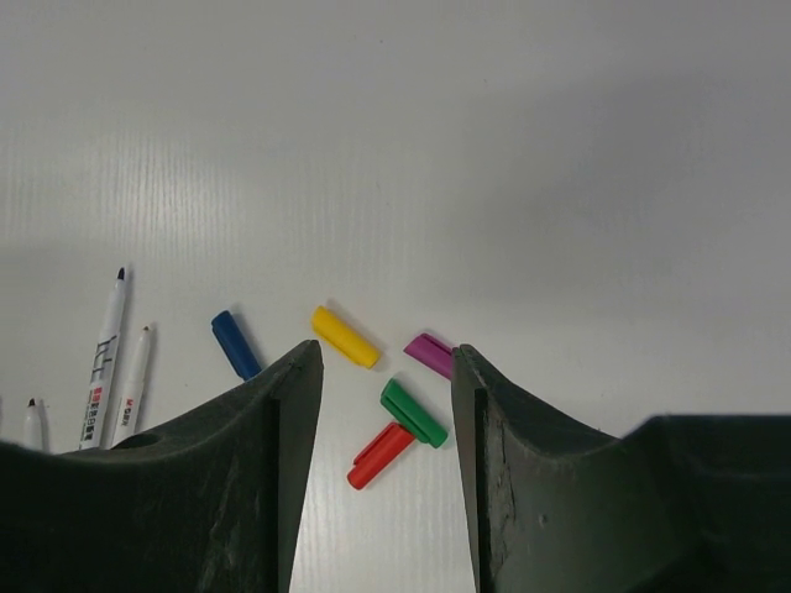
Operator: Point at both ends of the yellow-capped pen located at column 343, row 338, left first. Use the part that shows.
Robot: column 312, row 313 and column 374, row 363
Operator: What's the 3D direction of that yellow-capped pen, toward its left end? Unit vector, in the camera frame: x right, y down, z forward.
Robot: [-0.78, -0.61, 0.11]
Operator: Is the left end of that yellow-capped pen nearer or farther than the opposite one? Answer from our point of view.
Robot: farther
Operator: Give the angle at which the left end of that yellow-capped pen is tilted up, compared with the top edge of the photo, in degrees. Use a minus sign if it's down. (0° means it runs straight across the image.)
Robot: 39
